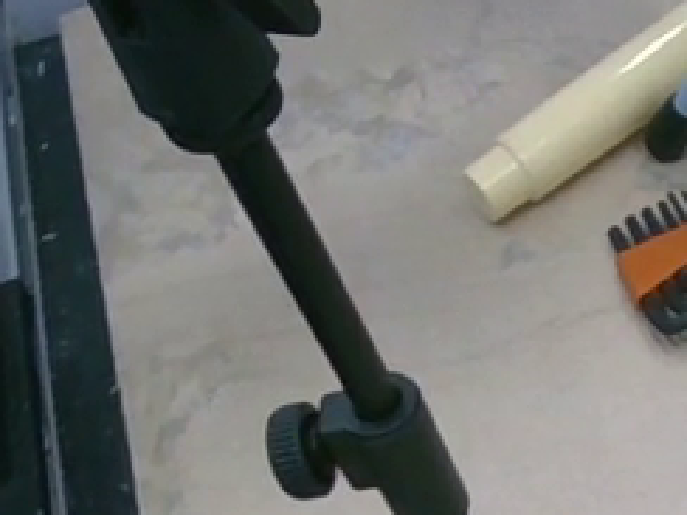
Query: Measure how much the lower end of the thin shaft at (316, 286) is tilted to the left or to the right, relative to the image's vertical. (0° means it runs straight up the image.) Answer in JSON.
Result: {"direction": "right", "degrees": 28}
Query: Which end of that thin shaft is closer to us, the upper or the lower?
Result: upper
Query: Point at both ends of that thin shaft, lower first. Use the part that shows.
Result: (385, 418) and (242, 143)
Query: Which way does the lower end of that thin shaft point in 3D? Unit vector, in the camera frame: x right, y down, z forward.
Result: x=0.31, y=0.67, z=0.68
